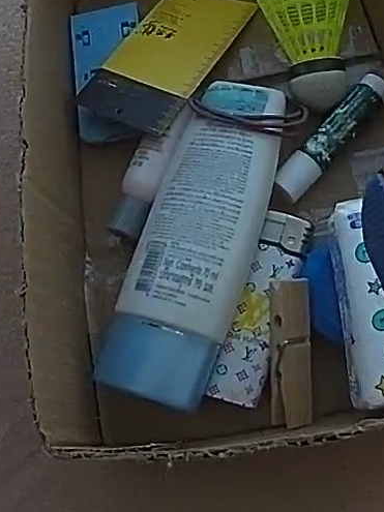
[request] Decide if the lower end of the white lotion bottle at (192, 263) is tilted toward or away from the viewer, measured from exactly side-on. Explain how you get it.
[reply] Ends: lower (146, 399); upper (236, 124)
Axis, upper to lower (right, down, forward): (-0.29, 0.93, -0.24)
Result: Toward.
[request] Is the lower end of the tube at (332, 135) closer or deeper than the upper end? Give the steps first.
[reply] Ends: lower (280, 192); upper (381, 77)
Axis, upper to lower (right, down, forward): (-0.69, 0.71, -0.10)
Result: Closer.
